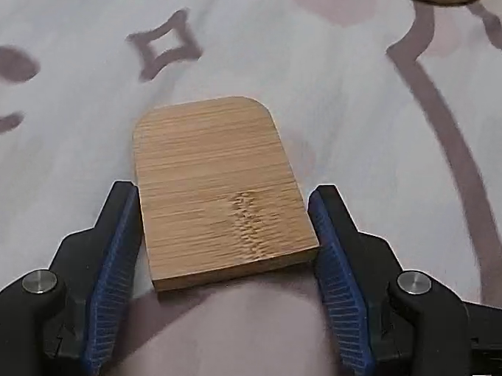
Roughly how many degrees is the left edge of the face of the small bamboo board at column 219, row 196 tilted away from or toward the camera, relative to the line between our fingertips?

0°

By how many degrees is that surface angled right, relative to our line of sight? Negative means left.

0

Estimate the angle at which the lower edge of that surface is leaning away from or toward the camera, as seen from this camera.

Toward the camera by 29°

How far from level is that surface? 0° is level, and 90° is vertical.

4°

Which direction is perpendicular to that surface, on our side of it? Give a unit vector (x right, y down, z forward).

[0.05, -0.50, -0.87]

